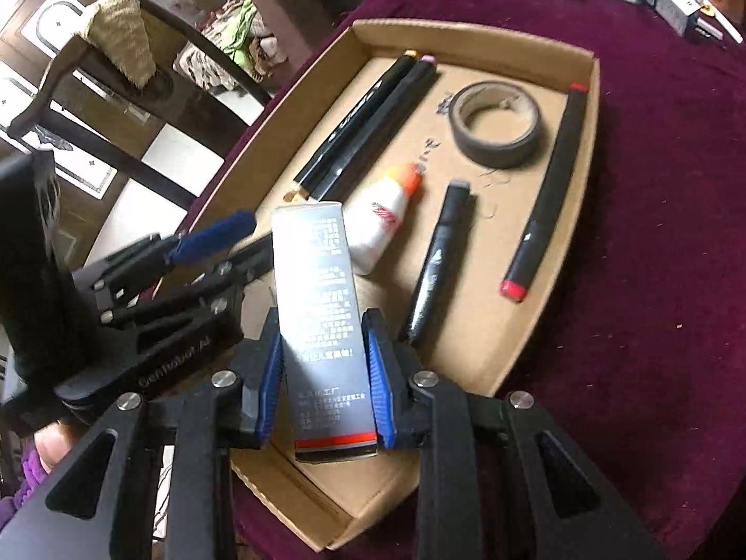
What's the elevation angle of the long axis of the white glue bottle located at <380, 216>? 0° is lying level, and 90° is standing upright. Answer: 7 deg
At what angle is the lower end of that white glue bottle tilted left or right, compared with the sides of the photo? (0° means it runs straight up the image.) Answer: Left by 26 deg
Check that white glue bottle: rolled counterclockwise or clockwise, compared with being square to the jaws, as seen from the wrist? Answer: Clockwise
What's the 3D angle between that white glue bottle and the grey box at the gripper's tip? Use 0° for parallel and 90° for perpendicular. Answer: 34 deg
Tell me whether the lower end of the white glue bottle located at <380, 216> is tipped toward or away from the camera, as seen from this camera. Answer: Toward
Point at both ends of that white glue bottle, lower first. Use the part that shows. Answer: <352, 272> and <407, 159>
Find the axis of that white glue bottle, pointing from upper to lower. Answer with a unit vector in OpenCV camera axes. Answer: (-0.42, 0.87, -0.24)
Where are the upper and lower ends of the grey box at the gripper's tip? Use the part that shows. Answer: <307, 203> and <337, 459>
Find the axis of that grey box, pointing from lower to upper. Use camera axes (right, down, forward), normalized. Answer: (-0.16, -0.95, 0.26)
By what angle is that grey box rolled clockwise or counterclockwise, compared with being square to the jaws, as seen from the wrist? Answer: Counterclockwise by 9 deg
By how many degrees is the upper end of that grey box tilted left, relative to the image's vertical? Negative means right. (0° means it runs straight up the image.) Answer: 7
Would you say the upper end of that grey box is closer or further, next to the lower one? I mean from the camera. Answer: Further
